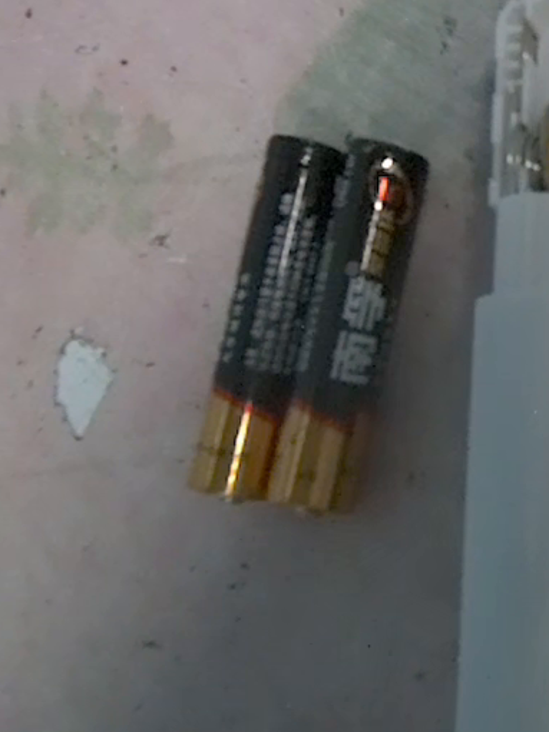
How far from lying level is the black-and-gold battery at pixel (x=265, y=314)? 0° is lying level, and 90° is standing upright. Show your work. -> Ends: upper (x=303, y=139); lower (x=226, y=497)
Axis, lower to upper (right, down, forward): [0.18, -0.98, -0.01]
Up: [-0.64, -0.11, -0.76]
Result: 0°
